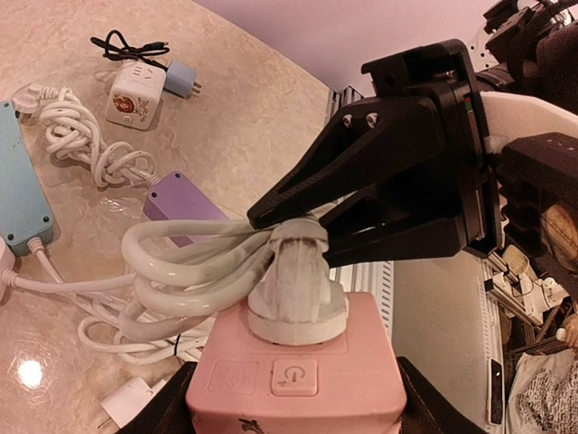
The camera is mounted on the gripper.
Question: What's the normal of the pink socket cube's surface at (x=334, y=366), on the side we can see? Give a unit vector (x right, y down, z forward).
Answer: (-0.02, -0.91, -0.42)

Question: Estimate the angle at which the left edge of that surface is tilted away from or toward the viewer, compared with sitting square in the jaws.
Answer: 1° toward the viewer.

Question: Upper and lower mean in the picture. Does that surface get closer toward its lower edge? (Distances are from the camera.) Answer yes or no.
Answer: Yes.

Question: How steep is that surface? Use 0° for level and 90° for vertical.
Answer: 46°.

